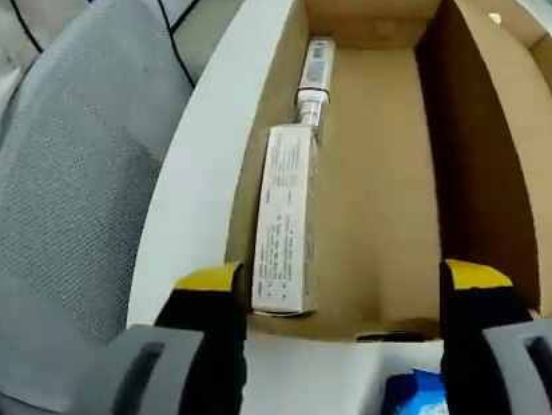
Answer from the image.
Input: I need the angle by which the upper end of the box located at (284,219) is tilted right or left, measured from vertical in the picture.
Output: right by 3 degrees
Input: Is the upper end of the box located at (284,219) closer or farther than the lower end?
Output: farther
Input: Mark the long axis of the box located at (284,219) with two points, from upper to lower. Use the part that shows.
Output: (291,124) and (282,314)
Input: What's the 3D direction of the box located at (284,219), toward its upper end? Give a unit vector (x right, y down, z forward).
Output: (0.07, -0.95, 0.31)
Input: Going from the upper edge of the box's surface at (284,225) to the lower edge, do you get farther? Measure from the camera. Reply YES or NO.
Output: NO
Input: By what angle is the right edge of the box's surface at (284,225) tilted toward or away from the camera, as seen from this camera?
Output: toward the camera by 12 degrees
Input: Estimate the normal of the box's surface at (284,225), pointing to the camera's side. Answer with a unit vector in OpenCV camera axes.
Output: (-0.23, -0.34, -0.91)
